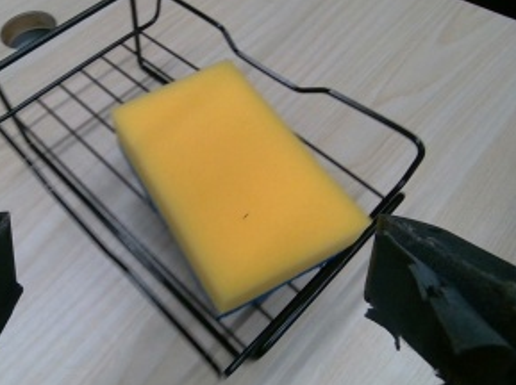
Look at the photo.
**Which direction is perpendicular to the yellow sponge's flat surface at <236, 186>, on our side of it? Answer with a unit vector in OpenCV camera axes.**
[0.15, -0.51, -0.85]

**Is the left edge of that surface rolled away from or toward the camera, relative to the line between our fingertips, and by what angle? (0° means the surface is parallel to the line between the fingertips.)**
4 deg away.

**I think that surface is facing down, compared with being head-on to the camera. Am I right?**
No.

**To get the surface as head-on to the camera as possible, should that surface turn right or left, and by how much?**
Turn it 7 deg left.

